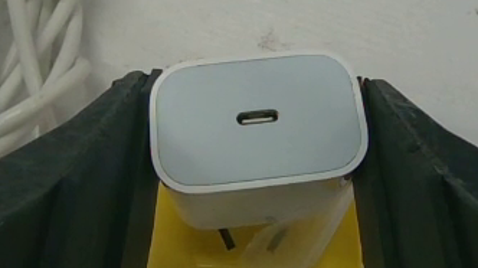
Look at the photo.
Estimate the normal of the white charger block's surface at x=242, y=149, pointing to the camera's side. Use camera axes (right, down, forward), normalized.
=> [-0.03, -0.21, -0.98]
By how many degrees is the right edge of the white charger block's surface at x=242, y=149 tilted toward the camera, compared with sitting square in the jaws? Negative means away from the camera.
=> -1
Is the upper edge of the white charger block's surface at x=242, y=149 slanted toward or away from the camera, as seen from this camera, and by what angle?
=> 11 deg away
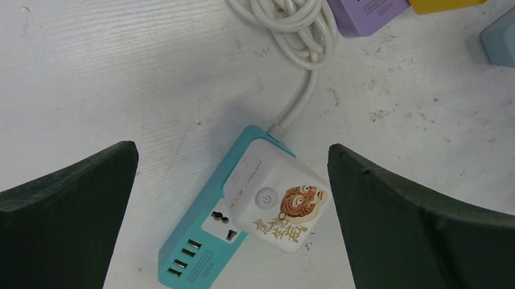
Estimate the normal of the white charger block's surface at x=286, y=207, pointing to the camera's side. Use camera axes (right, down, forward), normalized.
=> [0.21, 0.23, -0.95]
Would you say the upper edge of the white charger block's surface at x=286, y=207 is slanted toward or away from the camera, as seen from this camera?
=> toward
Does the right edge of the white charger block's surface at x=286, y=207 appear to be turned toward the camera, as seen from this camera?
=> no
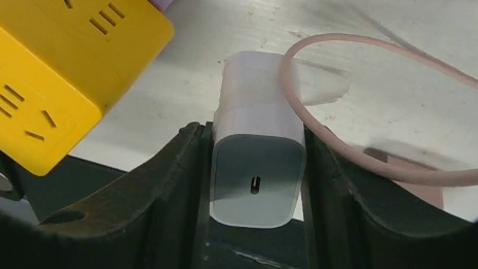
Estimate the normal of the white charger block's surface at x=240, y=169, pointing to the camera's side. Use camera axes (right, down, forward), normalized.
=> [-0.05, 0.58, -0.81]
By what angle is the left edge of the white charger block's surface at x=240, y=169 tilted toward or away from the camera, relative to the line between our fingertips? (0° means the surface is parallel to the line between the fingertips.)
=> 0 deg
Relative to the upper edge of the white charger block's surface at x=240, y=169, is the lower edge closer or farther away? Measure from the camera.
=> farther away
